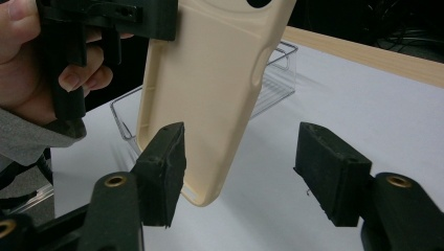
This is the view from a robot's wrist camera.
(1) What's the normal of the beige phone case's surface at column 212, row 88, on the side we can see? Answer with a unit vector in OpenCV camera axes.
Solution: (-0.70, 0.14, -0.71)
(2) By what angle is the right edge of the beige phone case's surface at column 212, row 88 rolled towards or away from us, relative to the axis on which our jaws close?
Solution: Towards by 44 degrees
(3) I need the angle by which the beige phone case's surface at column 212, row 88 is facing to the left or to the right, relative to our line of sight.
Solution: Left by 47 degrees
